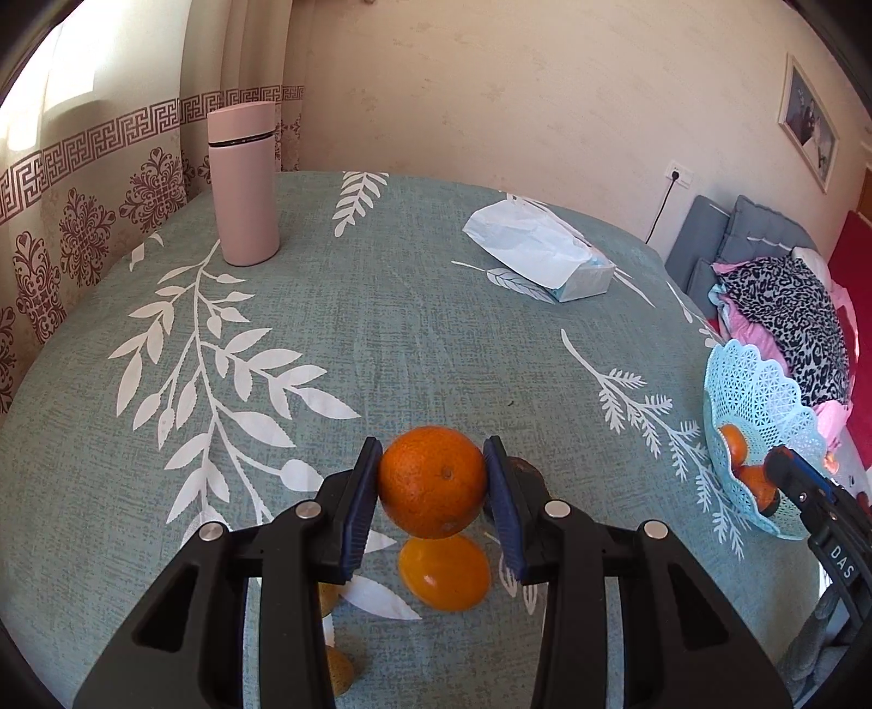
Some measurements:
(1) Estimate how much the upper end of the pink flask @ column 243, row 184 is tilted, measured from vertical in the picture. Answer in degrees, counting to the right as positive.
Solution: -4
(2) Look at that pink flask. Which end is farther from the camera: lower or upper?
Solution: the lower end
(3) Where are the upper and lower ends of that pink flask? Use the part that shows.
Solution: column 242, row 102 and column 252, row 265
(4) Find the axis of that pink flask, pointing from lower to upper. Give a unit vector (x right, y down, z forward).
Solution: [0.18, -0.68, -0.71]
